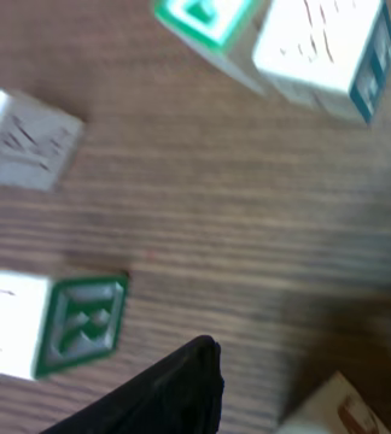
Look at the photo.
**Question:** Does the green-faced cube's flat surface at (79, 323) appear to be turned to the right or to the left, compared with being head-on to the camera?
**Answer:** to the right

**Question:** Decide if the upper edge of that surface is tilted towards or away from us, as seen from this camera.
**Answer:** towards us

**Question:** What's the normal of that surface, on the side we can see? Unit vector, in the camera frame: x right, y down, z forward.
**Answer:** [0.79, 0.12, -0.60]

